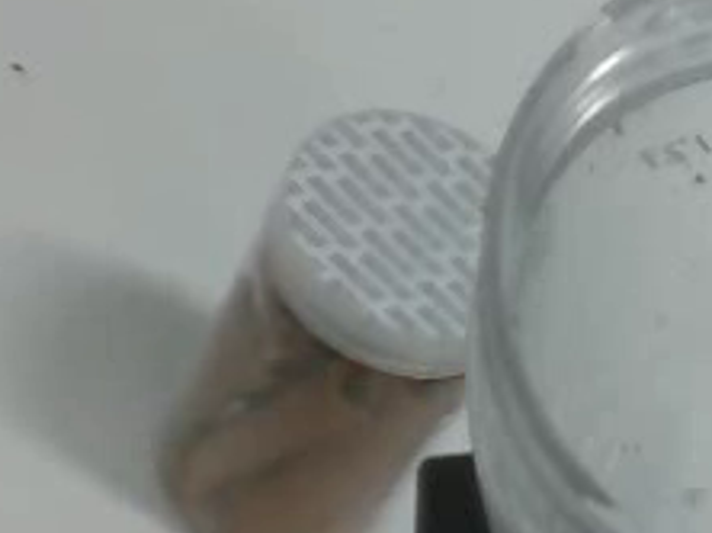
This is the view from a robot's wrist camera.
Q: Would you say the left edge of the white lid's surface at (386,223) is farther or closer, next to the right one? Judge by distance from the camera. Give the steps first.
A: Normal (right, down, forward): (0.31, -0.55, -0.77)
Result: closer
